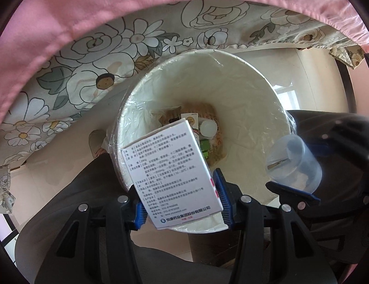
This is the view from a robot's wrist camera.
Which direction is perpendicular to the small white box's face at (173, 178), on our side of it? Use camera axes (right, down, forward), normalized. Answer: x=-0.12, y=0.01, z=-0.99
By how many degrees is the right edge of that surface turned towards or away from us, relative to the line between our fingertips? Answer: 7° towards
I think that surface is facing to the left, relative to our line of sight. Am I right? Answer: yep
